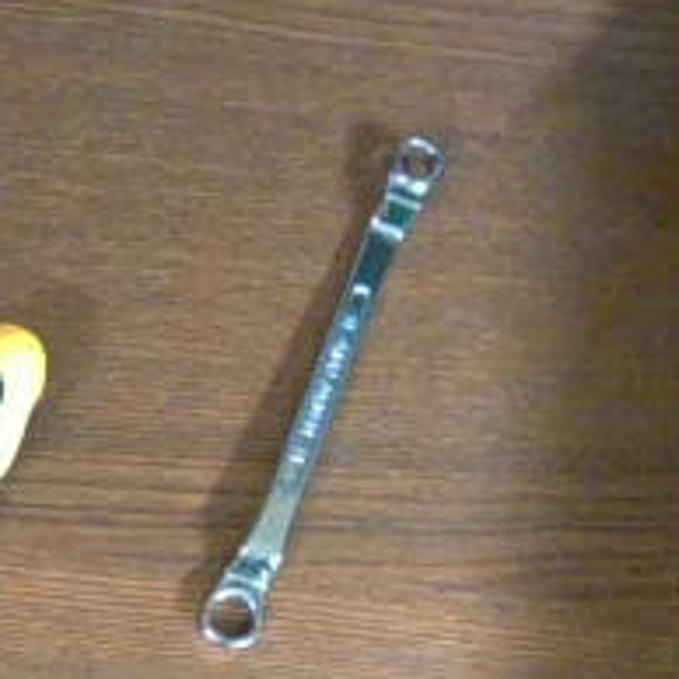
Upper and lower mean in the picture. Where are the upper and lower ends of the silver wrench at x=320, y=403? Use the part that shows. x=422, y=138 and x=225, y=647
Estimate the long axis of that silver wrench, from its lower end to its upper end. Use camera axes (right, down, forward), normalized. x=0.32, y=-0.89, z=0.34
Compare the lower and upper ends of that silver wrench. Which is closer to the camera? lower
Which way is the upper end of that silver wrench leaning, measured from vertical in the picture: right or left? right
